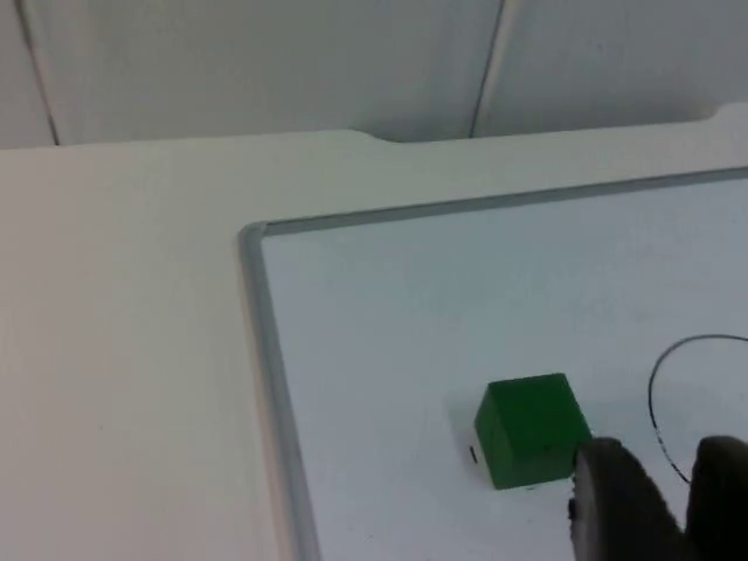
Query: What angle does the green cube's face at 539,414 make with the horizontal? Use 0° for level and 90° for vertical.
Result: 5 degrees.
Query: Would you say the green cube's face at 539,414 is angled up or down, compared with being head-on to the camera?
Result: Up.
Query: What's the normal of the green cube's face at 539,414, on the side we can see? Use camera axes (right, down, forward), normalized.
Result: (0.02, -0.66, -0.75)
